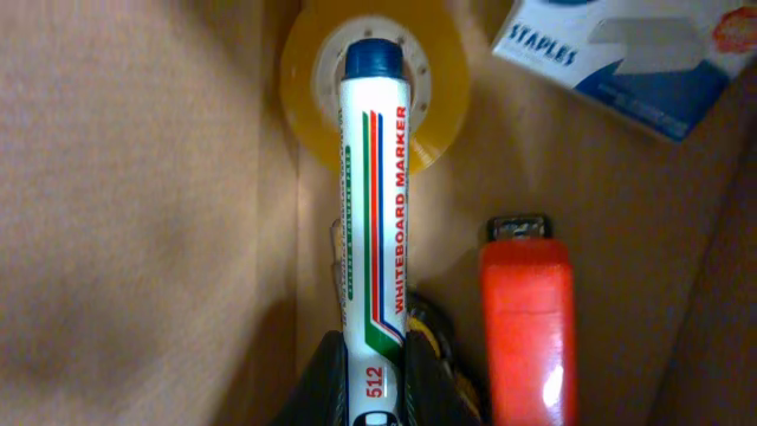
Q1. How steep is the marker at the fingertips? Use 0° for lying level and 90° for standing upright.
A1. 7°.

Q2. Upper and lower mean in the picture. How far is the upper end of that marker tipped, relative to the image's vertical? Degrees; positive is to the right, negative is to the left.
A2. 1

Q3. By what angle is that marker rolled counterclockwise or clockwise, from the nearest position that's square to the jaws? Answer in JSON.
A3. {"direction": "CW", "degrees": 1}

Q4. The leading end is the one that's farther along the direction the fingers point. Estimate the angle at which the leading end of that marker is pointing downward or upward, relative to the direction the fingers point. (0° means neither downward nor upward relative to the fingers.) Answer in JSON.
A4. {"direction": "up", "degrees": 72}

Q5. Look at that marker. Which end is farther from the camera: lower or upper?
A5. Lower.

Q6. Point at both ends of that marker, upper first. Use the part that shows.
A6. 377,39 and 370,425

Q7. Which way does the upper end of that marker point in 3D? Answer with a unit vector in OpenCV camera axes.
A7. x=0.02, y=-0.99, z=-0.14

